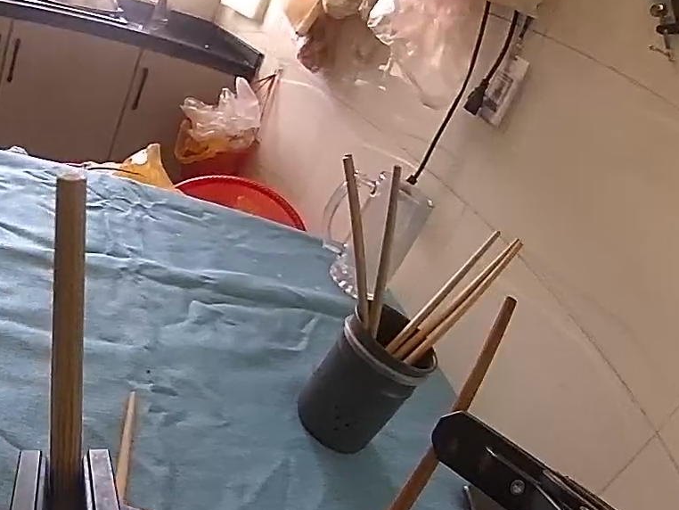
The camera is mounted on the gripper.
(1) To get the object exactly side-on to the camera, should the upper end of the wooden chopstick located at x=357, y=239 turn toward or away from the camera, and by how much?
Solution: turn it 15 degrees away from the camera
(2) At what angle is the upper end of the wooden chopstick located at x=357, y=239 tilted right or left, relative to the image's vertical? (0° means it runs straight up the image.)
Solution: 5 degrees left
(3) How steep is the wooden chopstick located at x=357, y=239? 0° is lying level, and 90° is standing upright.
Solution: 55 degrees
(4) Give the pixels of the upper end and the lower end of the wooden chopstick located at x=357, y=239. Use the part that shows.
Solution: x=347, y=153 and x=362, y=325
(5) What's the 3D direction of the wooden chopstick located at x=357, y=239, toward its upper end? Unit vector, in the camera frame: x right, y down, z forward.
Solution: [-0.08, -0.96, -0.27]
